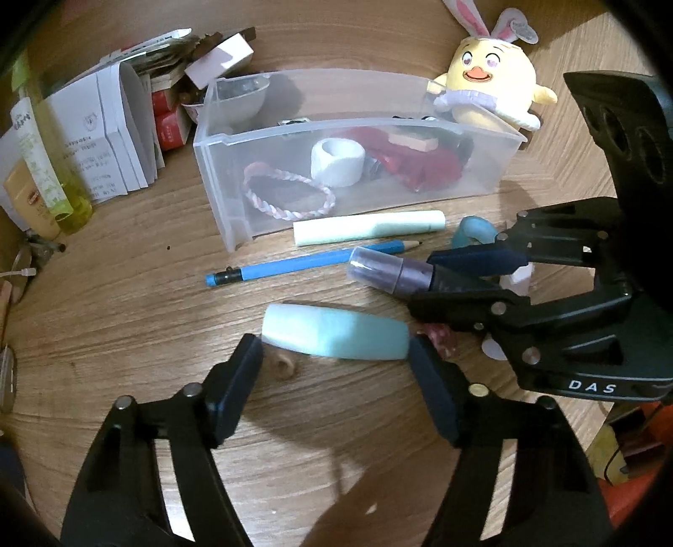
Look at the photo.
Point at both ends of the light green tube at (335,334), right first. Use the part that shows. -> (409,342) and (262,322)
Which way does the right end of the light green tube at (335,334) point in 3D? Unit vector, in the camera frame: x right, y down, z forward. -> (0.99, 0.14, -0.01)
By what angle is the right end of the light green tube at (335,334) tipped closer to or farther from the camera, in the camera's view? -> farther by 1°
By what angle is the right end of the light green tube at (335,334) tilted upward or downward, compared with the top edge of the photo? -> down by 8°
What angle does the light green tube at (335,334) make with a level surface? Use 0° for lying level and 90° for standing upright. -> 0°
